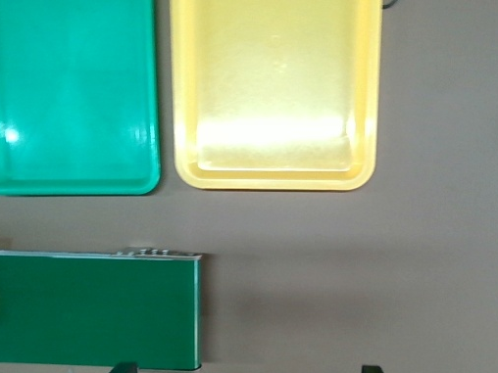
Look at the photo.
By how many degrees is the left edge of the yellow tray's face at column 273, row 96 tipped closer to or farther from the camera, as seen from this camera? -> 2 degrees farther from the camera
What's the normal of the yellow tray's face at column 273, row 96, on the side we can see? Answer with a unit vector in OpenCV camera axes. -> (-0.10, 0.02, -0.99)
